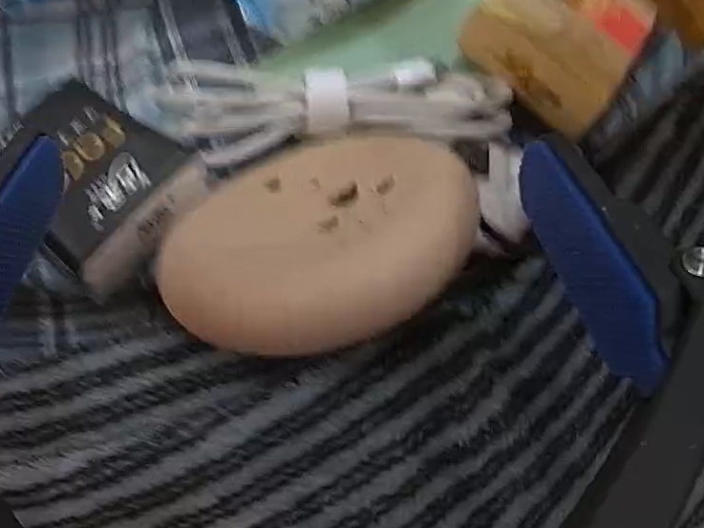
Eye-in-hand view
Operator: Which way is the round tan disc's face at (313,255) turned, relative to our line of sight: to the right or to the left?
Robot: To the left.
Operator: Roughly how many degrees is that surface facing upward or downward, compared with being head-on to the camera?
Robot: 55° upward.
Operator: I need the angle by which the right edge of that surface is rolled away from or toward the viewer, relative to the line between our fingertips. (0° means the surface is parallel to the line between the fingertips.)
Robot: 17° toward the viewer.
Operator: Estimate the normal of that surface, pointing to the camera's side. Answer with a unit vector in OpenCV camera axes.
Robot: [-0.24, -0.78, -0.58]
